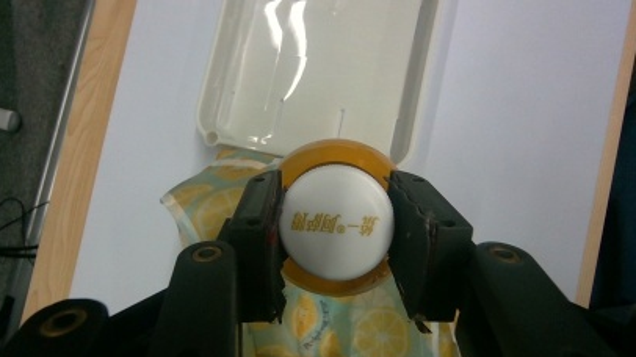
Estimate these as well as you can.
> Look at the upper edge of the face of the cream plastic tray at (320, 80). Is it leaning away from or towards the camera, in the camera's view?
away
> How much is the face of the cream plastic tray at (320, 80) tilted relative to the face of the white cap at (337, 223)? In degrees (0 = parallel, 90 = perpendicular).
8°
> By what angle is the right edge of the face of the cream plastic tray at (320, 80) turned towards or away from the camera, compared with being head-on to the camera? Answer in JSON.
{"direction": "towards", "degrees": 8}
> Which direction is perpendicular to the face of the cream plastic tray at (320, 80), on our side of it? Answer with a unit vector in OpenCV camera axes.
x=-0.13, y=-0.08, z=-0.99
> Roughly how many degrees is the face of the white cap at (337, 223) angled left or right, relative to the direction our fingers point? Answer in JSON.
{"direction": "left", "degrees": 4}
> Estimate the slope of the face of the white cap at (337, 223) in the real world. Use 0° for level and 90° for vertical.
8°
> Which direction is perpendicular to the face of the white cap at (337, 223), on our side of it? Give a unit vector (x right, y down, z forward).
x=-0.02, y=-0.01, z=-1.00
